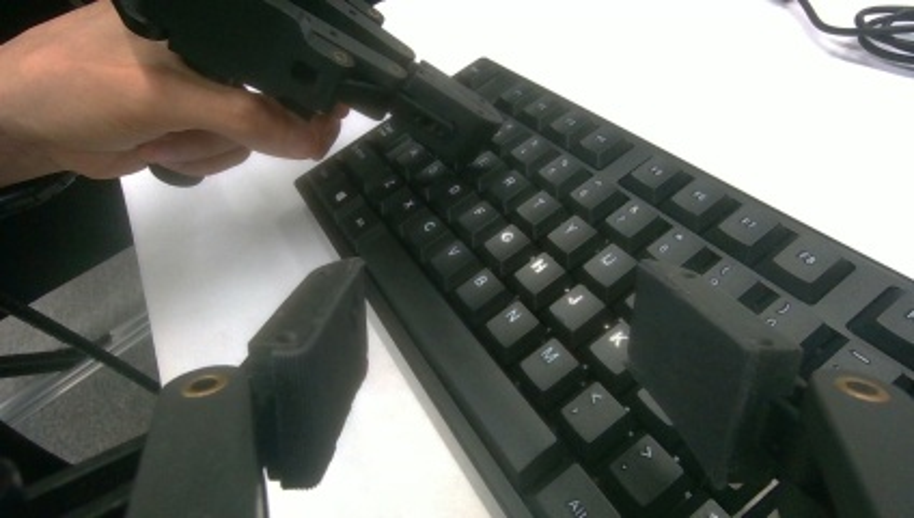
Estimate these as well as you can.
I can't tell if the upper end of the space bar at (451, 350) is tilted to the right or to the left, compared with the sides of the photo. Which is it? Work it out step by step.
Ends: upper (365, 237); lower (544, 472)
Result: to the left
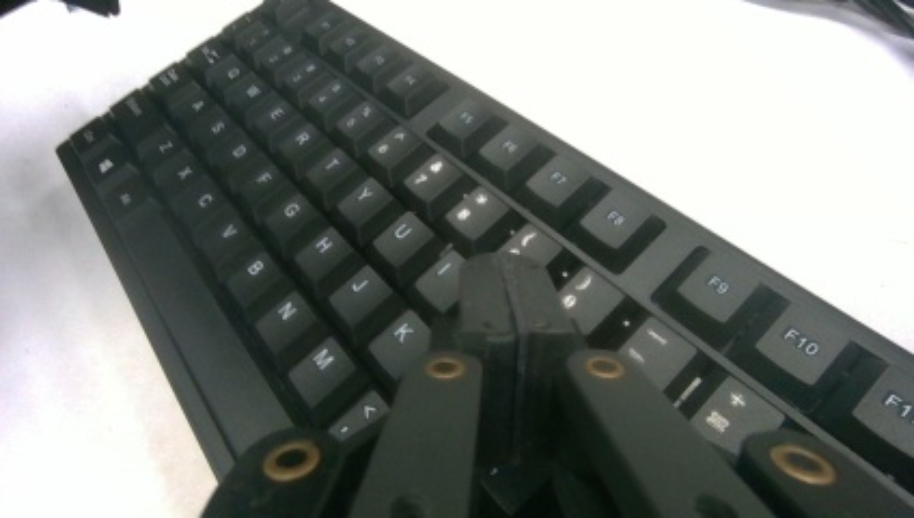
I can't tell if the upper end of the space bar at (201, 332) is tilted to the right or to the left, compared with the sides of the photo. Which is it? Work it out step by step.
Ends: upper (135, 215); lower (264, 442)
Result: to the left
